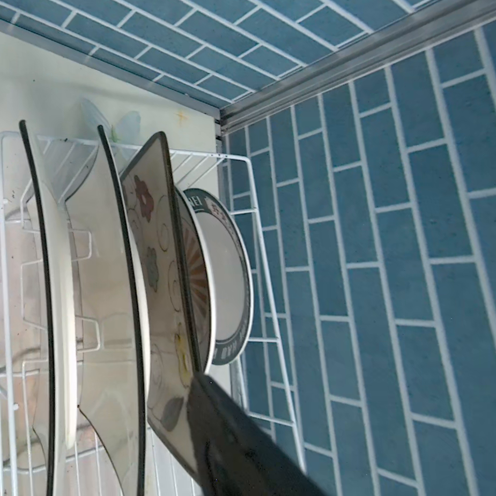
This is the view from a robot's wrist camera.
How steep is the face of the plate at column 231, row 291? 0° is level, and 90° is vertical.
72°.

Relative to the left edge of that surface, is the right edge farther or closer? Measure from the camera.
Closer.

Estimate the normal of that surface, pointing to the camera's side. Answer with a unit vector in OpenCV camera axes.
(-0.80, 0.05, -0.60)

